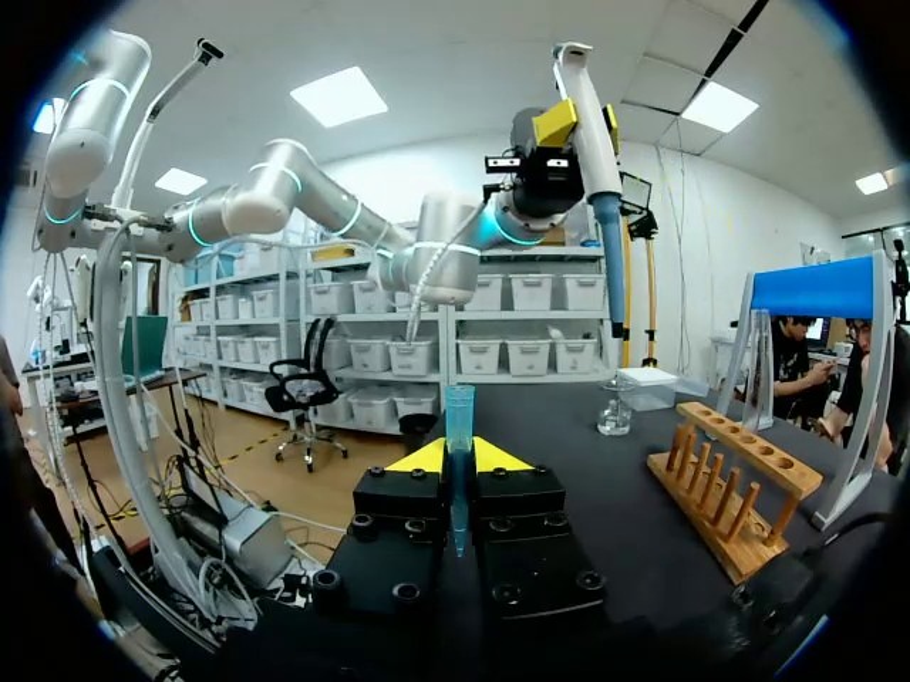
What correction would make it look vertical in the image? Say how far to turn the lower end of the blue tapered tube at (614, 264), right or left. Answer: turn it left by 5 degrees
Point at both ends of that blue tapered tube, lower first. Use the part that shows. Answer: (618, 337) and (604, 192)
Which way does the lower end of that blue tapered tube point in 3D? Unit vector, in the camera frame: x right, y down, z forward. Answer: x=0.09, y=0.99, z=0.14
